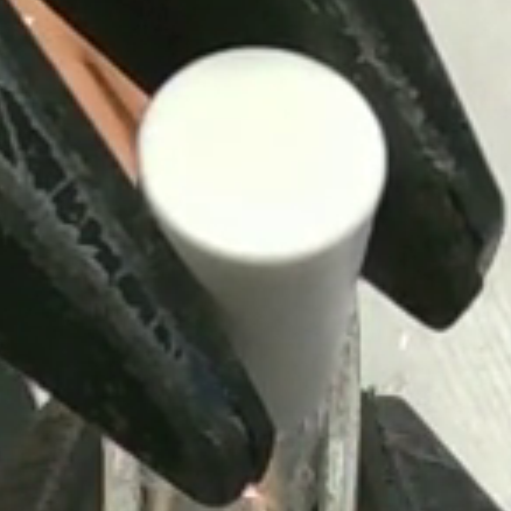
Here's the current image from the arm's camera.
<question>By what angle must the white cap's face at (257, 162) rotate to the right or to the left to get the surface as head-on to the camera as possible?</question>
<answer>Turn it left by 1°</answer>
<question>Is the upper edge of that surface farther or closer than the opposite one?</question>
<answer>Farther</answer>
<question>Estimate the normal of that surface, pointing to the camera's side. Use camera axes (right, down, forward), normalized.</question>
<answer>[0.01, -0.39, -0.92]</answer>
